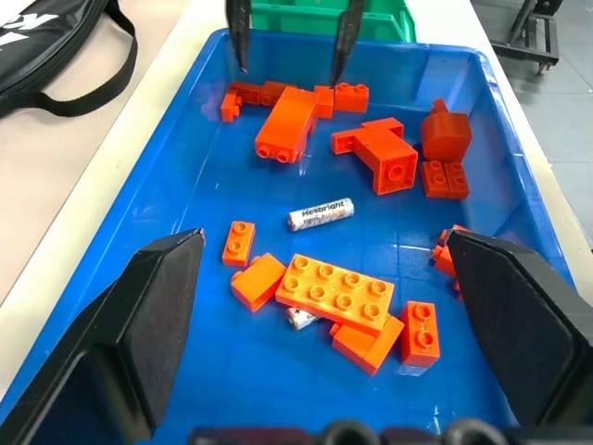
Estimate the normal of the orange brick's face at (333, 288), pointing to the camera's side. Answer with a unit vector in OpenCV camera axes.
(0.00, -0.64, -0.77)
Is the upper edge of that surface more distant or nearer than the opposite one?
More distant
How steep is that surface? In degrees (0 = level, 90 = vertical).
3 degrees
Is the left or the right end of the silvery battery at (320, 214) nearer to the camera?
The left end
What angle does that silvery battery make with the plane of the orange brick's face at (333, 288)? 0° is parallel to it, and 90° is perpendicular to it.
4 degrees
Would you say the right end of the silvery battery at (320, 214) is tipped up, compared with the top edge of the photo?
Yes
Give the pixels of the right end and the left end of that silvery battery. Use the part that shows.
(353, 206) and (288, 223)
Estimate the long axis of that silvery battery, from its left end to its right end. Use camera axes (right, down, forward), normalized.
(0.93, -0.24, 0.29)
